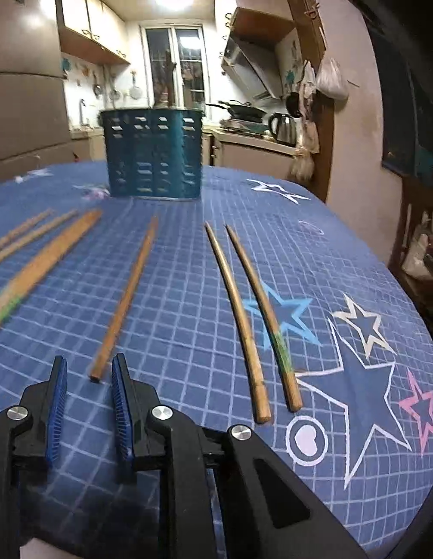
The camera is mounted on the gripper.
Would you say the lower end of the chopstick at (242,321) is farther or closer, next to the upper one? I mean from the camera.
closer
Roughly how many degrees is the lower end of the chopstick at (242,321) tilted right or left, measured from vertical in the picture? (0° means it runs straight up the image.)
right by 16°
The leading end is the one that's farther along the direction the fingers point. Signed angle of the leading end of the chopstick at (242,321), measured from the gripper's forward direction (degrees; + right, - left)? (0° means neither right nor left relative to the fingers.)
14
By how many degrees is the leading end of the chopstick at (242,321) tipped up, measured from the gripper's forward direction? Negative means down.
22
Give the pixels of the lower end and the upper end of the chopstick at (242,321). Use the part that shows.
(263,423) and (205,222)
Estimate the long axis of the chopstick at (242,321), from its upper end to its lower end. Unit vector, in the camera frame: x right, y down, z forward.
x=0.17, y=0.55, z=-0.82
